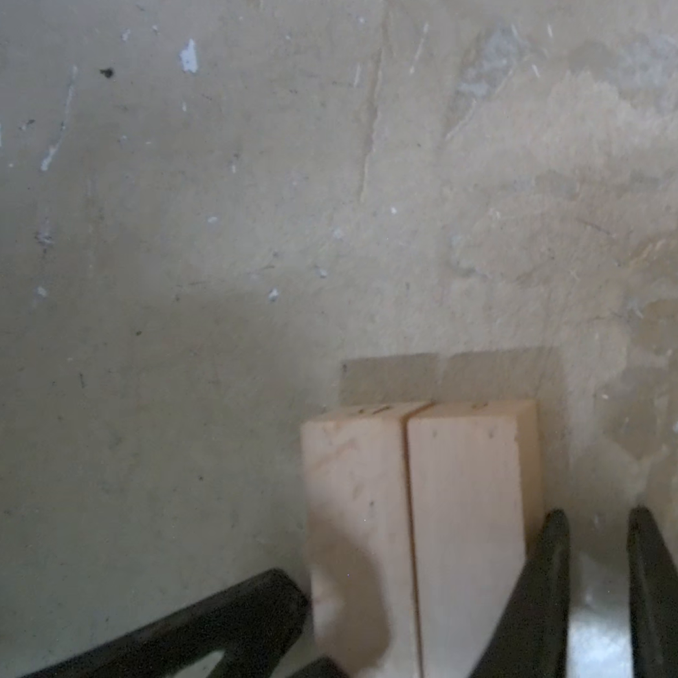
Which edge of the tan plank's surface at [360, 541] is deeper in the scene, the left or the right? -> The left edge
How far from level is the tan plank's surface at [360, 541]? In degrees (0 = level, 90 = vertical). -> 1 deg
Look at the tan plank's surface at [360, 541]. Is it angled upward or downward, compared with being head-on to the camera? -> Downward
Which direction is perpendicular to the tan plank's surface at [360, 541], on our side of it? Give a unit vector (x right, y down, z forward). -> [-0.64, 0.07, -0.76]
